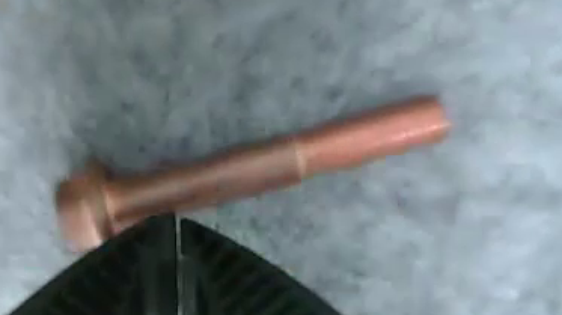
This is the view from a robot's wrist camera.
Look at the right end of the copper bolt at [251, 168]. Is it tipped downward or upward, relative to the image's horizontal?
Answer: up
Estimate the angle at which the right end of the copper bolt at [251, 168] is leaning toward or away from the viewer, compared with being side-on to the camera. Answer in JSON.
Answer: {"direction": "toward", "degrees": 2}
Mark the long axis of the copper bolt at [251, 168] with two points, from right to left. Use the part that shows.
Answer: [449, 118] and [57, 218]
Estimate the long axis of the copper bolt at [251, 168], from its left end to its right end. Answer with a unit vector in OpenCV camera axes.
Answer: (0.97, -0.25, 0.01)
